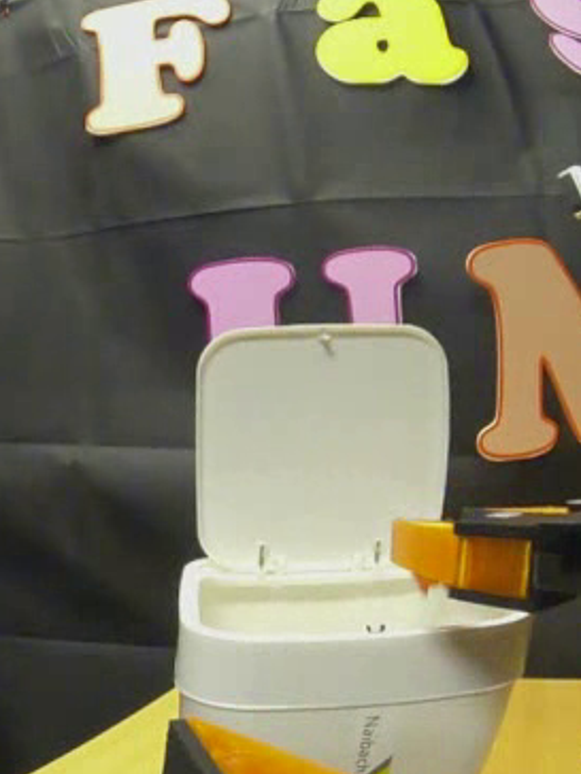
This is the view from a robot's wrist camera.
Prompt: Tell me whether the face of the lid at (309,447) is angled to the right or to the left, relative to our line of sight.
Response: Right

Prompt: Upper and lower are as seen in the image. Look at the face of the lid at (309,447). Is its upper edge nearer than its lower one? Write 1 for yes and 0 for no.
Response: 1

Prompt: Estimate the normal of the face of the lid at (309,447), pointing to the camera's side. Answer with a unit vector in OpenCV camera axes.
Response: [0.13, 0.13, -0.98]

